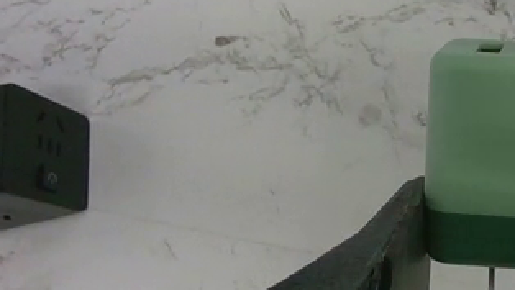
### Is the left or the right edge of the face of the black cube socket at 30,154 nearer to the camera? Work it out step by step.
Normal (right, down, forward): [0.90, -0.19, -0.40]
Result: The left edge

